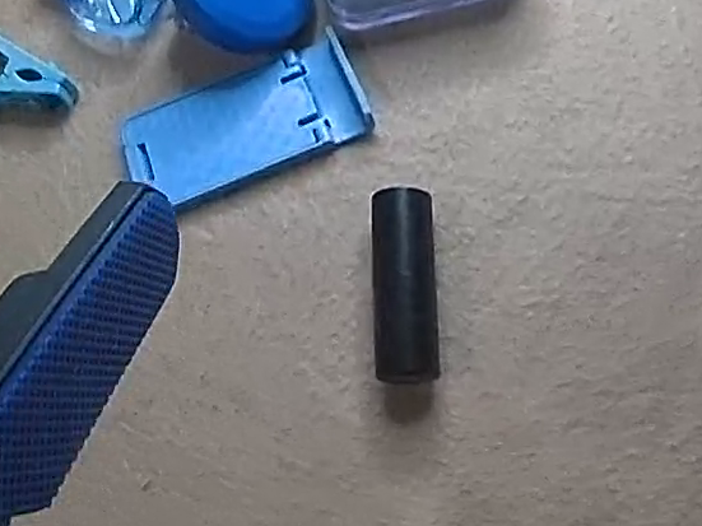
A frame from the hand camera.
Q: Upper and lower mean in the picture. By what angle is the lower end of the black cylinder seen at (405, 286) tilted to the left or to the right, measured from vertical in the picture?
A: 1 deg right
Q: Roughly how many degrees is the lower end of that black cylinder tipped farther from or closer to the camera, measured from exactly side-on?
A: 14 deg closer
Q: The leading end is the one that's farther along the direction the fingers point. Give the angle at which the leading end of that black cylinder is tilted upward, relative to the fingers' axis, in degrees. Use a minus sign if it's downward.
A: 38
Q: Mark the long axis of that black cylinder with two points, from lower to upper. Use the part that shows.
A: (408, 383) and (404, 187)
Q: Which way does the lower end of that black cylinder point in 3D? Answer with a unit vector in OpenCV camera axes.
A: [-0.02, 0.96, -0.27]
